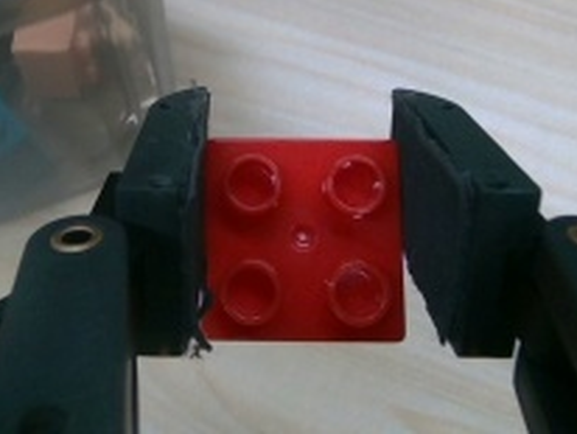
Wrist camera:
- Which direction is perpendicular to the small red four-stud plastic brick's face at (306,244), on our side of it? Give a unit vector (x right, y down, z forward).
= (0.08, 0.01, -1.00)
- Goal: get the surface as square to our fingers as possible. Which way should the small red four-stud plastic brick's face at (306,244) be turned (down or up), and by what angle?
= turn it 28° down
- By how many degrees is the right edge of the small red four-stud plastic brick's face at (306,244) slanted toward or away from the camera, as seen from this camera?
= 6° away
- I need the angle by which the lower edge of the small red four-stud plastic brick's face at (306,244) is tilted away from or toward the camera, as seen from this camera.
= 3° away
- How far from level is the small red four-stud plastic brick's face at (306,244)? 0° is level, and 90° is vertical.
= 18°
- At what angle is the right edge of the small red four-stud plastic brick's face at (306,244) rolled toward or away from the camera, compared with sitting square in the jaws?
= 0°
